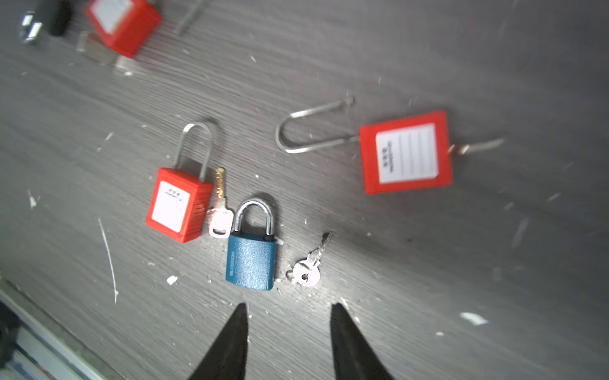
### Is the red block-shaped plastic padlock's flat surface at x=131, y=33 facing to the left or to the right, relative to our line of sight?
to the right

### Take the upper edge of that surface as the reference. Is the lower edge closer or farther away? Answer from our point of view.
farther away

